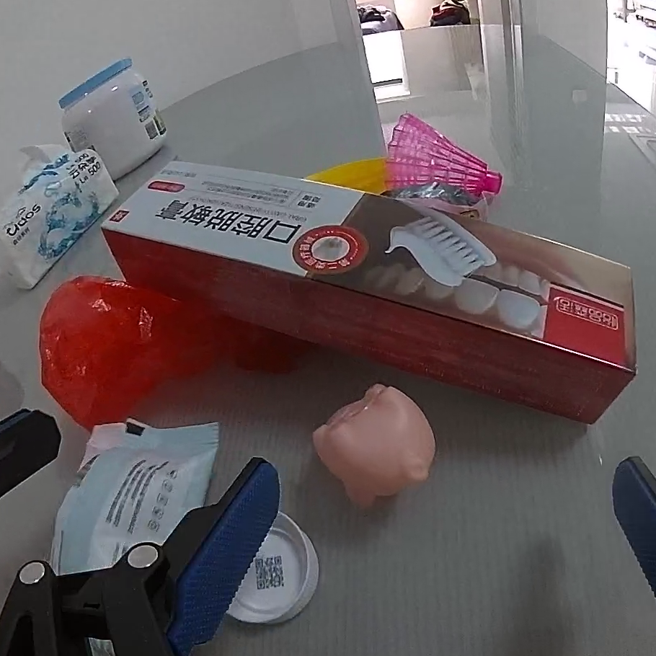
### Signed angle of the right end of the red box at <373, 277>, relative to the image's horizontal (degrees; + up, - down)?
-17

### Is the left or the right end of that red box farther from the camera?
Left

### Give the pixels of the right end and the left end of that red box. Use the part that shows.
<637, 364> and <109, 205>

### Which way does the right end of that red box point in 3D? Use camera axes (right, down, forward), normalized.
[0.90, 0.30, -0.31]

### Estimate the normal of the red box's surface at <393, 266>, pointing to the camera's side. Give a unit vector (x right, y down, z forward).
[-0.09, -0.61, -0.79]

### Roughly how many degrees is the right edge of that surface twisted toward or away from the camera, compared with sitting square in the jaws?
Away by 7°

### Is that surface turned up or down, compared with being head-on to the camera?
Up

